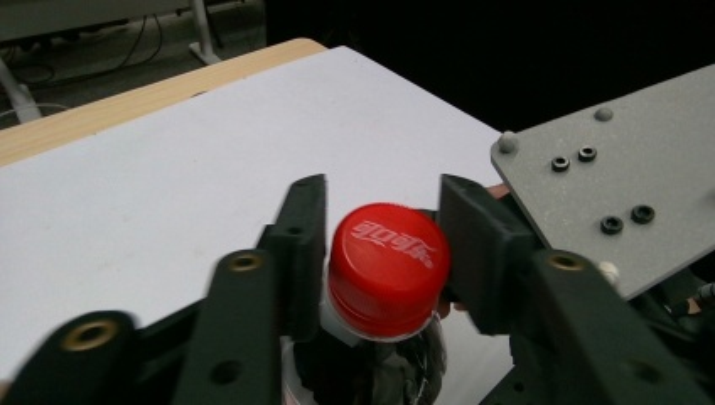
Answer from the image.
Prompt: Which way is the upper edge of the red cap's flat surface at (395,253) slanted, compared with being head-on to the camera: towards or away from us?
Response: away from us

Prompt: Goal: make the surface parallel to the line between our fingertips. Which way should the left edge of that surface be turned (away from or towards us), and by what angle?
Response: turn it 5 deg away from us

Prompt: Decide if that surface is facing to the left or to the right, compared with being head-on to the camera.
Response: to the right

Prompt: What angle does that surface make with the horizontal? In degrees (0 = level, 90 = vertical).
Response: 2 deg

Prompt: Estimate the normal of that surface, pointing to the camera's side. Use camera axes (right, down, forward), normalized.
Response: x=0.09, y=-0.67, z=-0.73

